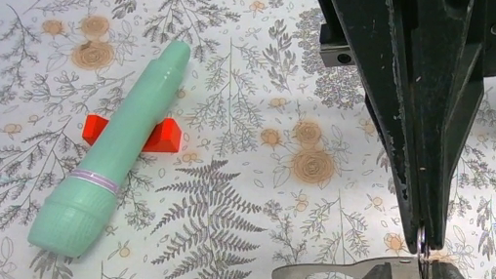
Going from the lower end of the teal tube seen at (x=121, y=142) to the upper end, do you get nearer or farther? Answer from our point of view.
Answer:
Farther
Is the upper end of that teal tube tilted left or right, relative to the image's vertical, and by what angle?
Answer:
33° right
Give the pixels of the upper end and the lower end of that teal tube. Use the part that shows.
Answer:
(x=185, y=43) and (x=50, y=251)
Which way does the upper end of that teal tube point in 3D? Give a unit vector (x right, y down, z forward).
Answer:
x=0.38, y=-0.79, z=0.48
